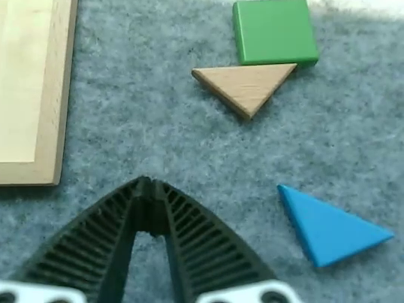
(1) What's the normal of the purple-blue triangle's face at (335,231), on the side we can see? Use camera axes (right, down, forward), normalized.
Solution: x=0.06, y=-0.23, z=-0.97
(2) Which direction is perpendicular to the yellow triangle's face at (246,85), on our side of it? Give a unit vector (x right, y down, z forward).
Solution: x=0.07, y=-0.21, z=-0.97
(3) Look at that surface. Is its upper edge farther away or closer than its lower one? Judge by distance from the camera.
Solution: farther away
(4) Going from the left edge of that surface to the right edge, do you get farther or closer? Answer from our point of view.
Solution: farther
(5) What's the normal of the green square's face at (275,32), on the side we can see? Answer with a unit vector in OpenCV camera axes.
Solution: x=0.05, y=-0.21, z=-0.98
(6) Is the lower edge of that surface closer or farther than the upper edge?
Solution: closer
